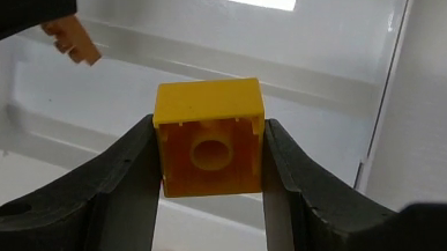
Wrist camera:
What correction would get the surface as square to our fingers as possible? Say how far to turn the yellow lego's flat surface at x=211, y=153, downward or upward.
Turn it 23° down.

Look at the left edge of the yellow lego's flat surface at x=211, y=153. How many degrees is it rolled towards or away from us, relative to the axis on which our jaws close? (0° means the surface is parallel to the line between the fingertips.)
3° towards.

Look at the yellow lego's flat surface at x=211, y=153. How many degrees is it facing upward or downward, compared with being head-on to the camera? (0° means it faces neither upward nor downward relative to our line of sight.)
37° down.

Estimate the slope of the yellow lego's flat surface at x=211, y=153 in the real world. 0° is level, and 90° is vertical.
24°.

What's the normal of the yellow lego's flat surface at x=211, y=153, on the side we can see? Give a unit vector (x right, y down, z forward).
x=0.03, y=0.56, z=-0.83

